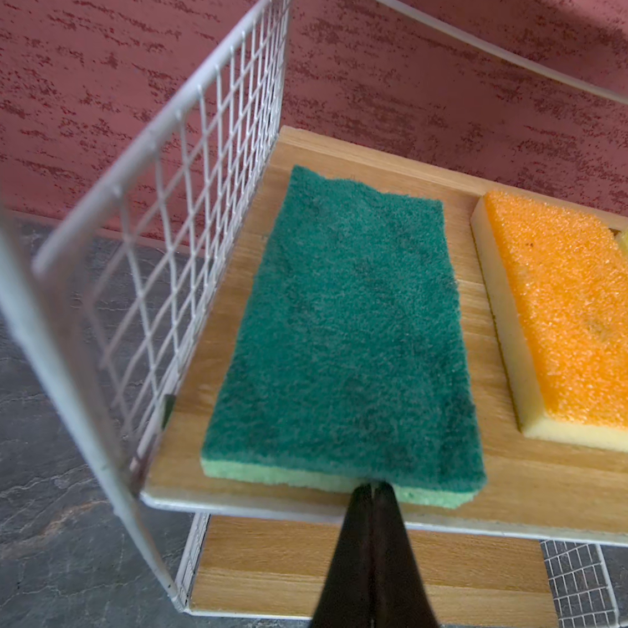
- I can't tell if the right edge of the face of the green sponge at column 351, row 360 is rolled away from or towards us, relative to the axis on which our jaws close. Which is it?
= away from us
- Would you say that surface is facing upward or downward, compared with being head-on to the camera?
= upward
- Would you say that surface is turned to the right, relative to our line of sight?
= yes
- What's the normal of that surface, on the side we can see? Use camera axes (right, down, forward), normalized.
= (0.14, -0.60, -0.79)
